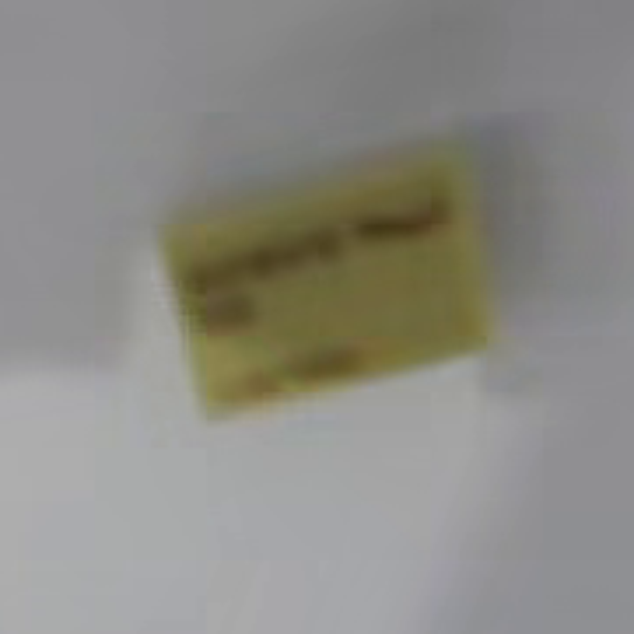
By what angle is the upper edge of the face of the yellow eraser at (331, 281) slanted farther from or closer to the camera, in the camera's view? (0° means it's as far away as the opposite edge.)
3 degrees closer to the camera
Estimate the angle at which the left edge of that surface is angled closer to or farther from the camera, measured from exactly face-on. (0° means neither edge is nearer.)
6 degrees closer to the camera
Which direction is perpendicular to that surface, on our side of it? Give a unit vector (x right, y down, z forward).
(0.09, 0.08, -0.99)
